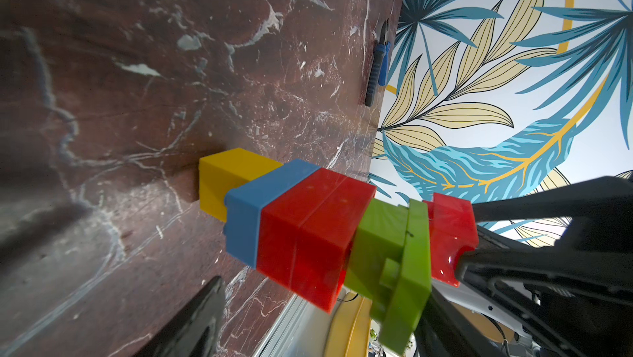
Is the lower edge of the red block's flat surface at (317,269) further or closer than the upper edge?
further

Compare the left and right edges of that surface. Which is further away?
left

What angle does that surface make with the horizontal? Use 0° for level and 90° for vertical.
88 degrees

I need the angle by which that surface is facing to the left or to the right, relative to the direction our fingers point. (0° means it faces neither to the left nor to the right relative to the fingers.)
left by 24 degrees

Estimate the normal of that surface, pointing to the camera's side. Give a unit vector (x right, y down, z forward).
(-0.39, 0.24, -0.89)

